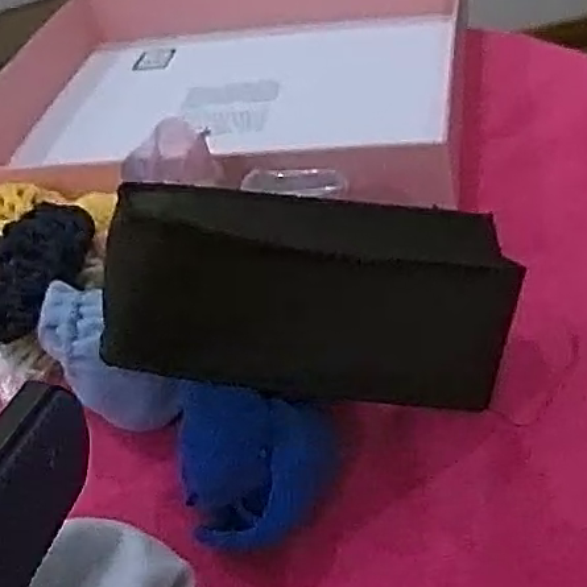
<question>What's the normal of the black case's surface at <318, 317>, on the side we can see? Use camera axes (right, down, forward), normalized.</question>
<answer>(0.12, 0.39, -0.91)</answer>
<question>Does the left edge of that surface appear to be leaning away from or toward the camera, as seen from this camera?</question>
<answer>toward</answer>
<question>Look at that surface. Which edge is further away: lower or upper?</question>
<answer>lower</answer>
